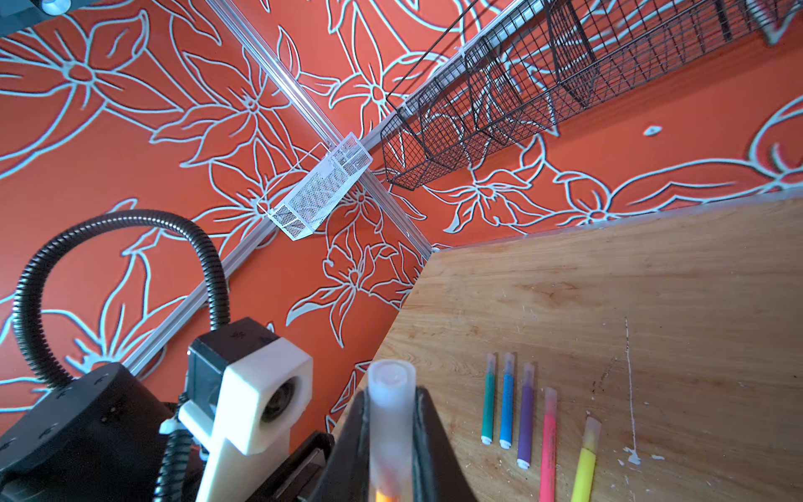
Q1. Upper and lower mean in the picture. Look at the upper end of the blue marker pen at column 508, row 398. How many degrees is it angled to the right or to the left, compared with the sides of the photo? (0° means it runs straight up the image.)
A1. Right by 3°

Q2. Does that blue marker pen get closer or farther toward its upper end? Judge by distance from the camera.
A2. Farther

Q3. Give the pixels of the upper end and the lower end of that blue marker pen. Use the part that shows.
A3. column 510, row 352 and column 505, row 449

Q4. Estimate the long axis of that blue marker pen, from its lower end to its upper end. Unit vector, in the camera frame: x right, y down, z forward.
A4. (0.31, -0.64, 0.70)

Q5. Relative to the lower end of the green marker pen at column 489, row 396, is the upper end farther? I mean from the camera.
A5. Yes

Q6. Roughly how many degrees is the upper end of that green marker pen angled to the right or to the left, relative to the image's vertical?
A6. Right by 3°

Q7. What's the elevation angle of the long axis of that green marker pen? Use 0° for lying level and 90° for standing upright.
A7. 1°

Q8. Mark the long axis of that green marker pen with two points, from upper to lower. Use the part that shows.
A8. column 492, row 353 and column 486, row 445

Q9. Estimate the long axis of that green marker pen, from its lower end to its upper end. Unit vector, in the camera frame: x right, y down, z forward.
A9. (0.29, -0.63, 0.72)

